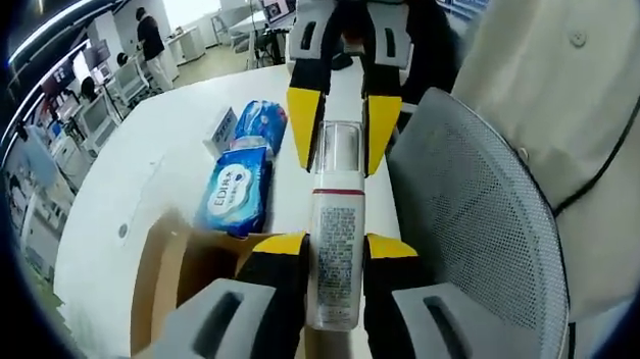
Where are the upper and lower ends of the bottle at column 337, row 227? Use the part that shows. column 340, row 122 and column 333, row 330
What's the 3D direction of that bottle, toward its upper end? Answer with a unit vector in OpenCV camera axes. x=0.06, y=-0.97, z=0.25
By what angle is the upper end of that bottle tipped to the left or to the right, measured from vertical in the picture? 2° to the right.
